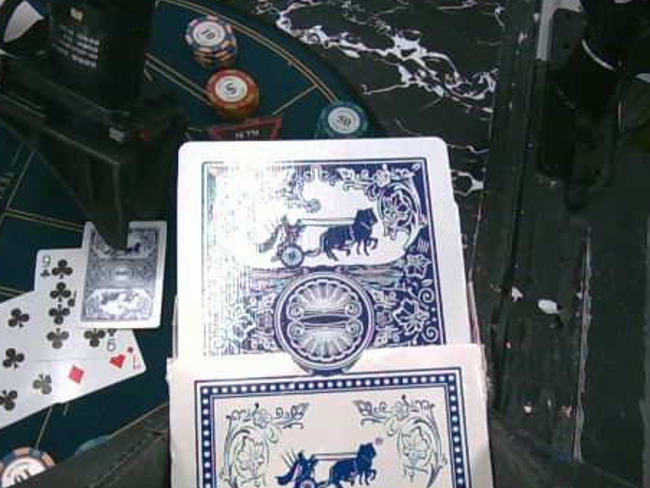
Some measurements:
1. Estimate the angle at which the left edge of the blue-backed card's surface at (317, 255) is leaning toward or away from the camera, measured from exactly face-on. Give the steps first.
Normal (right, down, forward): [0.02, -0.44, -0.90]
Result: 1 degree toward
